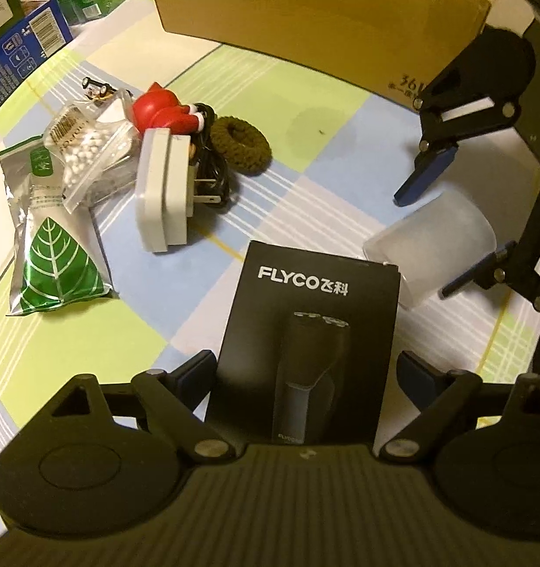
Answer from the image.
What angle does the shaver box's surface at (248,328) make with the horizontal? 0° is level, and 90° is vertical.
5°.

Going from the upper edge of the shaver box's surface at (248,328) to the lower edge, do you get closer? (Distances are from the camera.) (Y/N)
Y

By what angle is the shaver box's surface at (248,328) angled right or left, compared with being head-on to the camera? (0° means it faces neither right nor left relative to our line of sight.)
12° left.

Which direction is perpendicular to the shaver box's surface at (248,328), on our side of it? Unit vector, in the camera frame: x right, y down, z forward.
x=-0.13, y=-0.32, z=-0.94

